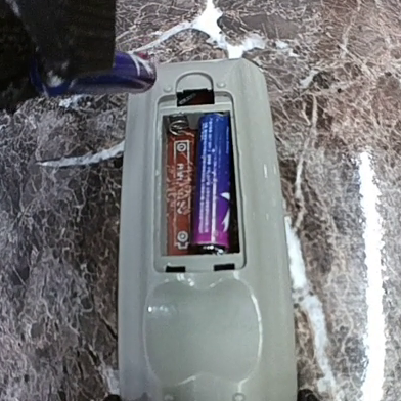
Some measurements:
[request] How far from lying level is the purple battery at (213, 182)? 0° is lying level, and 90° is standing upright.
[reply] 0°
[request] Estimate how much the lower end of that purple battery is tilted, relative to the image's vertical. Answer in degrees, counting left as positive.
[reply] 1
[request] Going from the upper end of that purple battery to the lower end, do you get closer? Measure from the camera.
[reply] yep
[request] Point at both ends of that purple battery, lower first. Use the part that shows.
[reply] (212, 252) and (214, 113)
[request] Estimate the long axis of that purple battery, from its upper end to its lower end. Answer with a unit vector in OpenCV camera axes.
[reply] x=-0.03, y=0.94, z=-0.35
